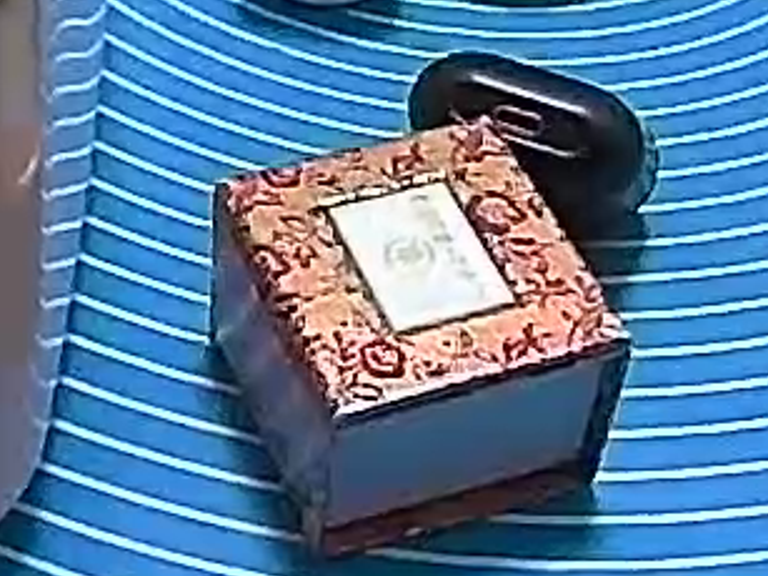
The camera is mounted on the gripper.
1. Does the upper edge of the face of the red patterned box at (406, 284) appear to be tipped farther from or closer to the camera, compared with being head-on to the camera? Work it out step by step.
Normal (right, down, forward): [0.05, -0.70, -0.71]
Result: farther from the camera
